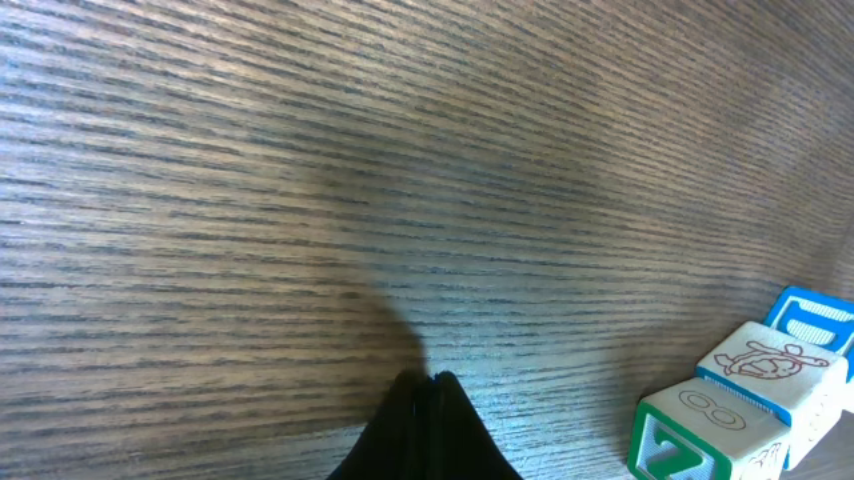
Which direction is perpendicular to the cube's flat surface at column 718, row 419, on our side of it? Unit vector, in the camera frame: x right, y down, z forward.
x=-0.01, y=-0.95, z=-0.31
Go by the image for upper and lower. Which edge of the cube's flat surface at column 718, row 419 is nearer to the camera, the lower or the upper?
The lower edge.
